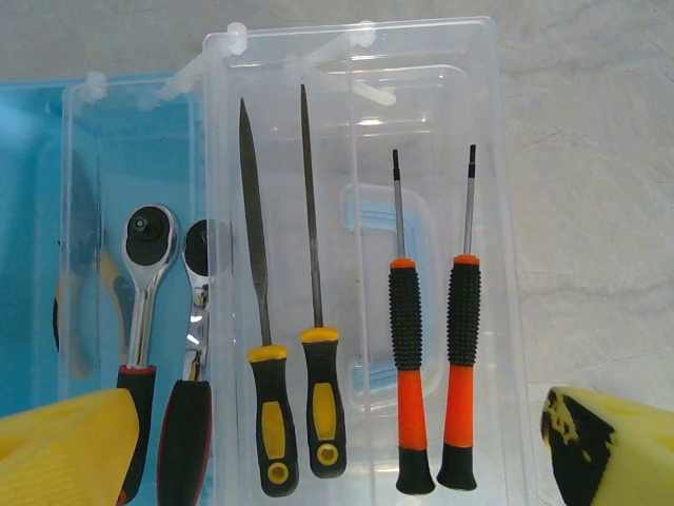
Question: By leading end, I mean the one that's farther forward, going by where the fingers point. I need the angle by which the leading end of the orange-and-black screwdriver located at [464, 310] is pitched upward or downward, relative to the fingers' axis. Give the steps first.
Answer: Ends: upper [471, 144]; lower [454, 489]
Axis, lower to upper (right, down, forward): x=0.09, y=-0.99, z=0.14
Fingers: x=-0.01, y=-0.44, z=0.90
Result: 56° up.

